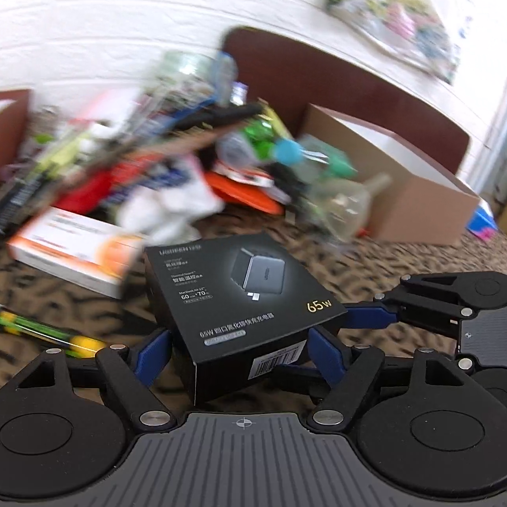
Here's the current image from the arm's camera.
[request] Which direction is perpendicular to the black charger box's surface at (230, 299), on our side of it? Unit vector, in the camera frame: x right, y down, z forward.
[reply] x=0.20, y=-0.76, z=-0.61
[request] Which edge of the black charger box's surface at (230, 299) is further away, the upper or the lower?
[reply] The upper edge.
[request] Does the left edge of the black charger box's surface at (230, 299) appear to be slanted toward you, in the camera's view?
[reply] Yes.
